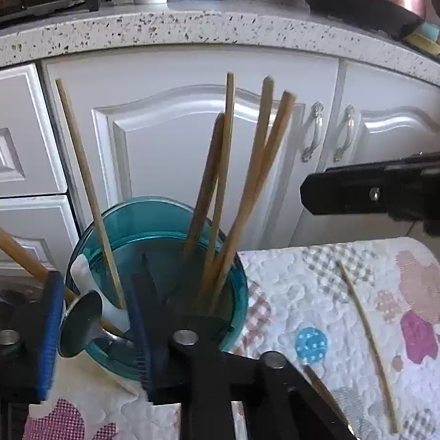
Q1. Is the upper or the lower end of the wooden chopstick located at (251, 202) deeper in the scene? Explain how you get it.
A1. Ends: upper (287, 91); lower (201, 309)
Axis, lower to upper (right, down, forward): x=0.35, y=-0.85, z=-0.39
Result: lower

